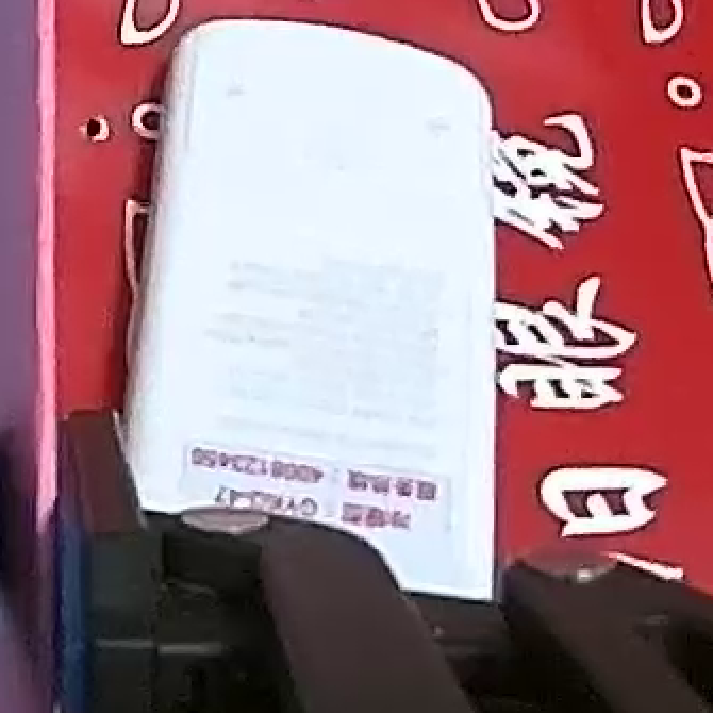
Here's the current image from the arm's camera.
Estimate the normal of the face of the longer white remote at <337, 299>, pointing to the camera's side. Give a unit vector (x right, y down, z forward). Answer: (0.23, -0.49, -0.84)
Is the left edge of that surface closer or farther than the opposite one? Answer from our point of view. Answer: Closer.
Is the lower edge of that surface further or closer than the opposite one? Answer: Closer.
